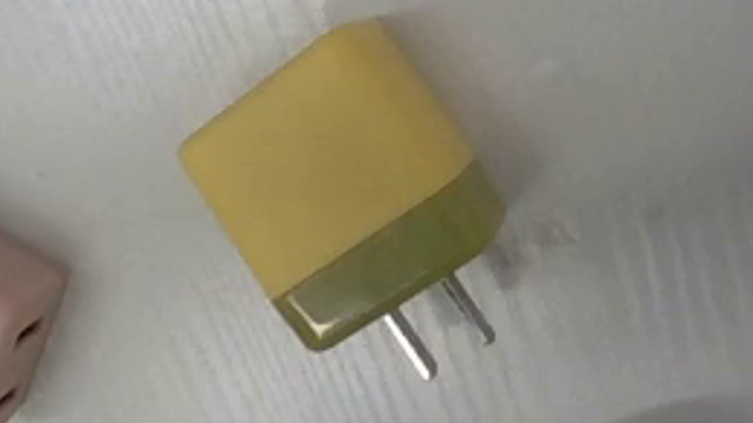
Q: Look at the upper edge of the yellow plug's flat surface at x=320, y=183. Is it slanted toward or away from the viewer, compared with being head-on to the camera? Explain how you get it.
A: Normal (right, down, forward): x=-0.25, y=0.17, z=-0.95
Result: toward
